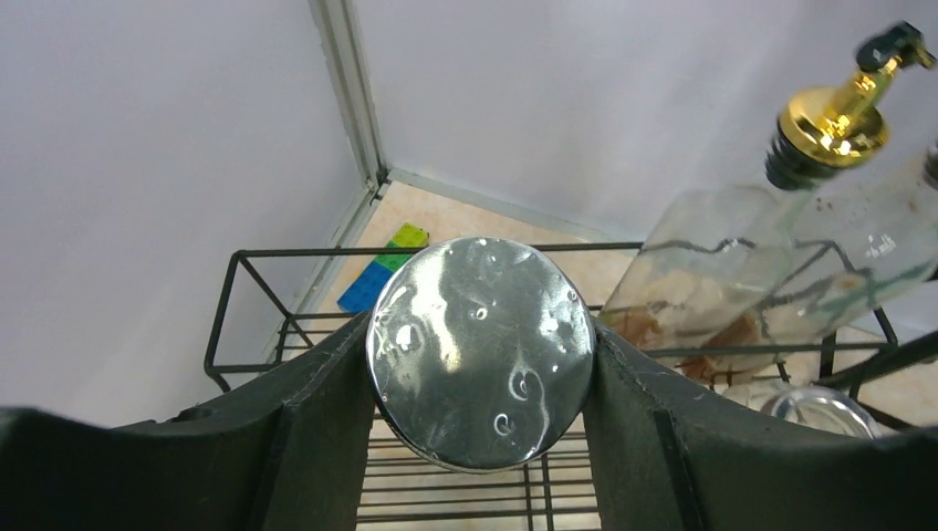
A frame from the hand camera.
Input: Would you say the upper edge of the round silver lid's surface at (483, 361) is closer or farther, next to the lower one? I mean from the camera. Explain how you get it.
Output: Normal (right, down, forward): [0.03, -0.34, -0.94]
Result: farther
